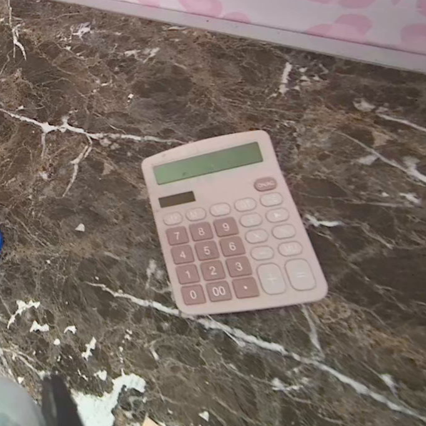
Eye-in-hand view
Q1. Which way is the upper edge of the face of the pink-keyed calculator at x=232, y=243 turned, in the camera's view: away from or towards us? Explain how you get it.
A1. Normal (right, down, forward): (0.01, -0.25, -0.97)
Result: away from us

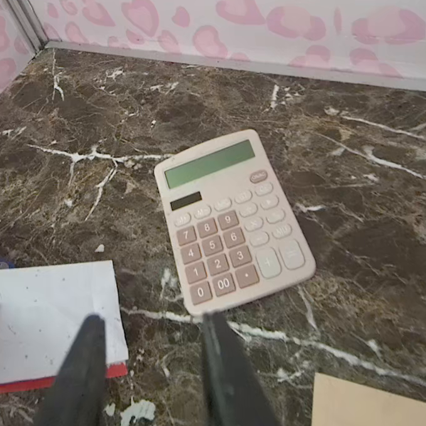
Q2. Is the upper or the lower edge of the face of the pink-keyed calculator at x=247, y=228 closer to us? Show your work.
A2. Normal (right, down, forward): (-0.19, -0.43, -0.88)
Result: the lower edge

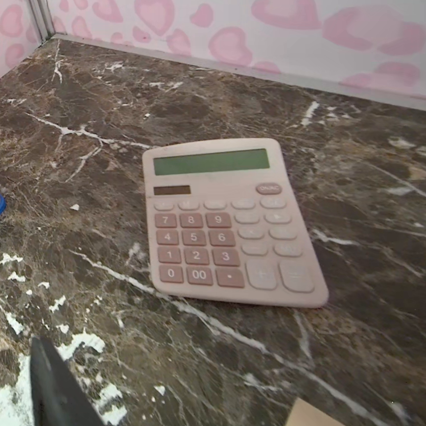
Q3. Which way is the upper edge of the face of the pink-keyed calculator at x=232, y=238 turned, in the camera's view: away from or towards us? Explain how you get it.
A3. Normal (right, down, forward): (0.01, -0.50, -0.87)
Result: away from us

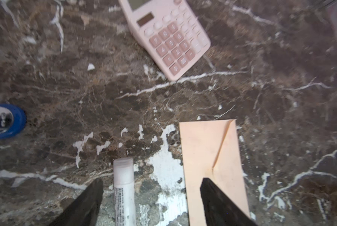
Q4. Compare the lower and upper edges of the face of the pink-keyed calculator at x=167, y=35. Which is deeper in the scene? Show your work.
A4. Normal (right, down, forward): (0.47, -0.08, -0.88)
Result: the upper edge

